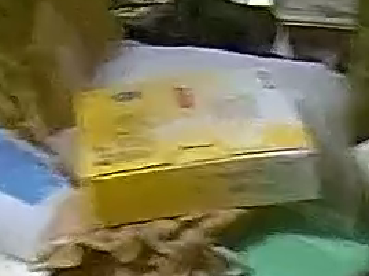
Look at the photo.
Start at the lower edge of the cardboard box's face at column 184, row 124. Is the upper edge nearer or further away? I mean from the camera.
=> Further away.
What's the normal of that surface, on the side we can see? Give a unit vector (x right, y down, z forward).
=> [-0.14, -0.89, -0.43]
